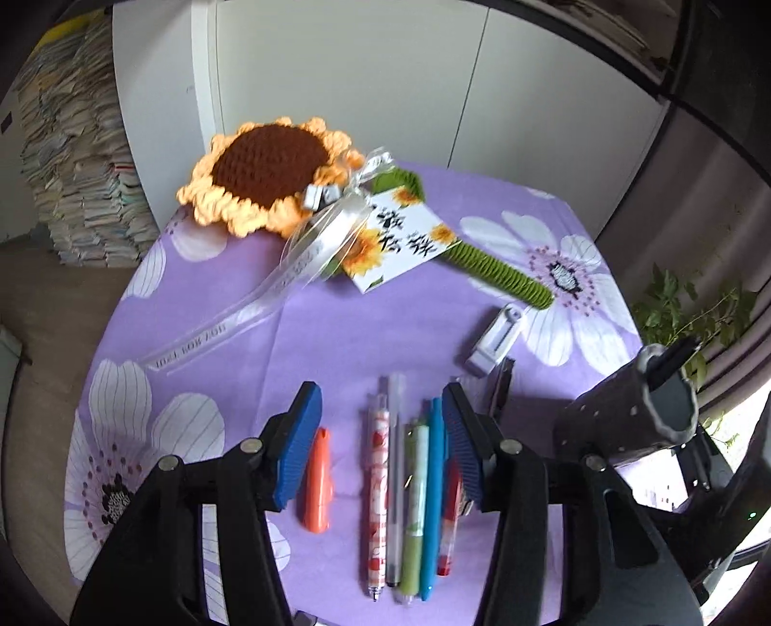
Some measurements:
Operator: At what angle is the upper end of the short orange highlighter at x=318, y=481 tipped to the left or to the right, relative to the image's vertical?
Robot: to the right by 3 degrees
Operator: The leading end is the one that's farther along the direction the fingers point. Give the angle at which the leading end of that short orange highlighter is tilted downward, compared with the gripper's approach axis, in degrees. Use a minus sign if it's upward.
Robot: -41
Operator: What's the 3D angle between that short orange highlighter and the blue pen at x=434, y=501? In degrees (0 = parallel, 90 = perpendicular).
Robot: 5 degrees
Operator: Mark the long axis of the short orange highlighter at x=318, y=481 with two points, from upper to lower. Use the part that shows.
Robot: x=322, y=427 and x=316, y=534
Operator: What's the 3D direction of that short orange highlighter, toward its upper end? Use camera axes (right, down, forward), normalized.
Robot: (0.02, -0.83, 0.55)
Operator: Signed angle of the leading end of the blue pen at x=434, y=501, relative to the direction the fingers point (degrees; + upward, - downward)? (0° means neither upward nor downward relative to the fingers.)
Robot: 39
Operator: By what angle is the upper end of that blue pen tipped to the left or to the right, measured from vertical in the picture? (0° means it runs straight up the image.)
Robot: to the right by 4 degrees
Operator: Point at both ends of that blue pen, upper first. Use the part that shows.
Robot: x=439, y=397 and x=424, y=601
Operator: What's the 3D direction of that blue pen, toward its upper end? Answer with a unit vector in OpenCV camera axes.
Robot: (0.09, -0.81, 0.58)
